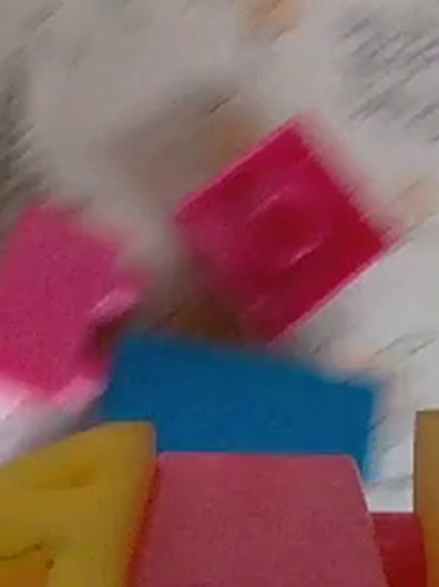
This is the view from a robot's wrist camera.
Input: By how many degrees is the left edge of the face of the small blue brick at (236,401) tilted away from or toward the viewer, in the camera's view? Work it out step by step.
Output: Normal (right, down, forward): [0.14, -0.08, -0.99]
Result: 9 degrees toward
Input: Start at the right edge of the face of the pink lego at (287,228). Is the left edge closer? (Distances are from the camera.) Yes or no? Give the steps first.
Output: Normal (right, down, forward): [0.16, -0.07, -0.98]
Result: Yes
